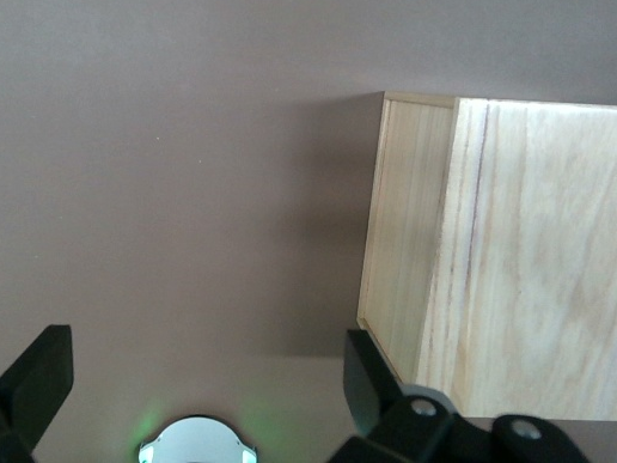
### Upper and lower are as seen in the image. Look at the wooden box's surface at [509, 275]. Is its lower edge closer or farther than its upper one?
Farther.

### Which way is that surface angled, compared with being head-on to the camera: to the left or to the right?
Right.

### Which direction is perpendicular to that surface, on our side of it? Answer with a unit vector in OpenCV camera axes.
[0.17, 0.31, -0.93]

